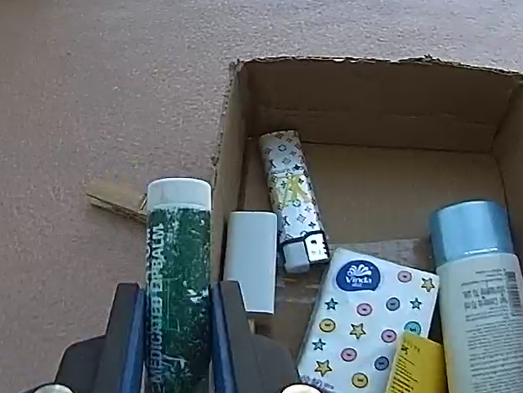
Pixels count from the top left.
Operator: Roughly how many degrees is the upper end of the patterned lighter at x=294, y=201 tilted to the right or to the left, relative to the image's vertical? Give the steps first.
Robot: Ends: upper x=277, y=131; lower x=309, y=272
Result: 13 degrees to the left.
